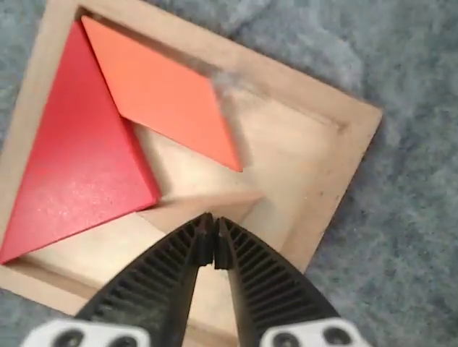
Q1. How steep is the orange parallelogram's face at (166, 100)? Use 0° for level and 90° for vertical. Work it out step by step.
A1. Normal (right, down, forward): x=-0.07, y=0.20, z=-0.98
Up: x=-0.01, y=0.20, z=-0.98
Result: 3°

